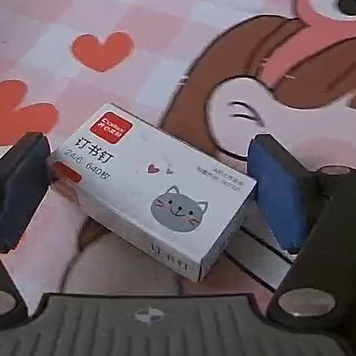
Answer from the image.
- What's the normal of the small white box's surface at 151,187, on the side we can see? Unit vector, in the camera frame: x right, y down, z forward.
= x=0.04, y=-0.58, z=-0.81
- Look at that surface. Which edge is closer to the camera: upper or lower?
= Lower.
